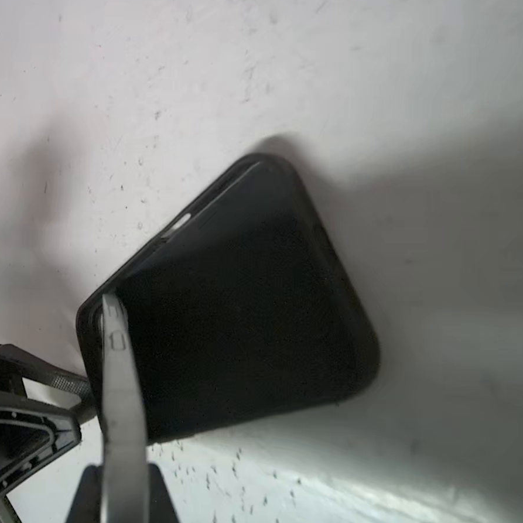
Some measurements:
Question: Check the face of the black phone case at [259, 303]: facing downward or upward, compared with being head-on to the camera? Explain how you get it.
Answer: Normal (right, down, forward): x=-0.56, y=0.07, z=-0.82
Result: Down

